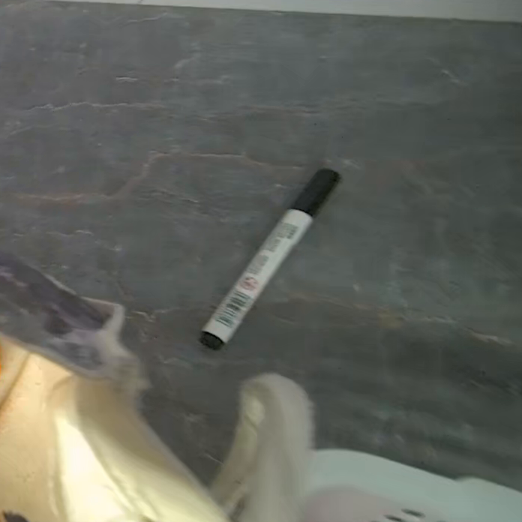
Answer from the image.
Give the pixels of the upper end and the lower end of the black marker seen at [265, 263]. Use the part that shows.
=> [331, 170] and [206, 346]
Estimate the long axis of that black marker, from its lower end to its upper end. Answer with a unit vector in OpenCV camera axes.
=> [0.45, -0.78, 0.44]
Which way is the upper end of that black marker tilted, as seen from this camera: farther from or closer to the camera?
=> Farther.
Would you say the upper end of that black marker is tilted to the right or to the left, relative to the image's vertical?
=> Right.
